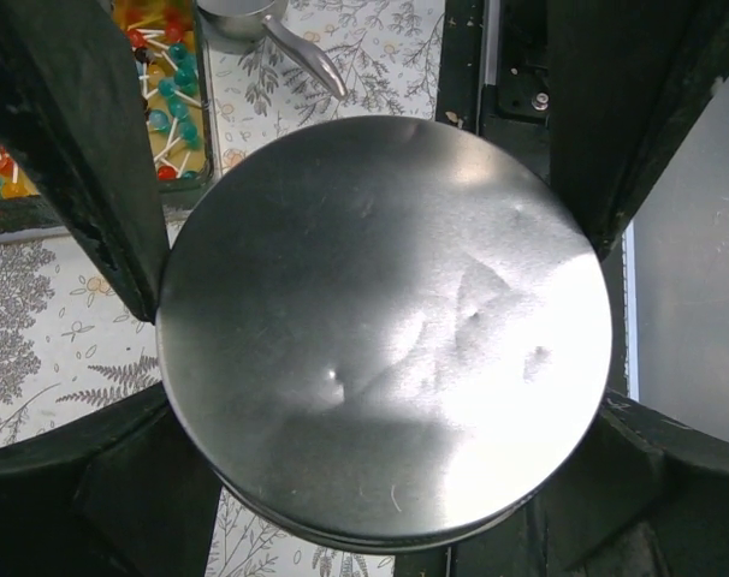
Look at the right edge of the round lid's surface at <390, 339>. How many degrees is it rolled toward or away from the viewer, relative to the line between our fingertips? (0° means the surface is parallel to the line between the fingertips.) 1° away from the viewer
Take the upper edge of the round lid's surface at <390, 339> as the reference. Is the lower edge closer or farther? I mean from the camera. closer
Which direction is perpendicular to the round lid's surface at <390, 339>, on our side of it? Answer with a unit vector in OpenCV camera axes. (-0.02, -0.41, -0.91)
